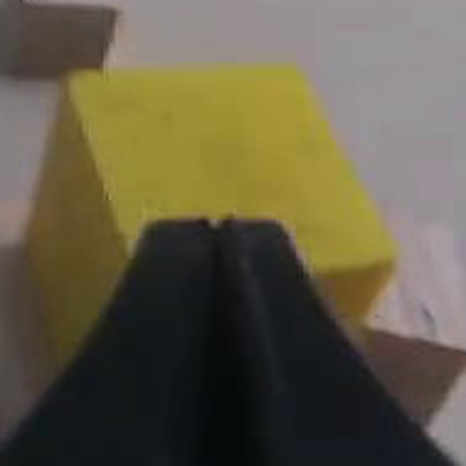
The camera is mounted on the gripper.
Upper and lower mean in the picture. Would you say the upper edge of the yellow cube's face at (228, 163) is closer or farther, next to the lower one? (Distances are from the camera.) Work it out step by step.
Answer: Normal (right, down, forward): x=0.29, y=-0.59, z=-0.75
Result: farther
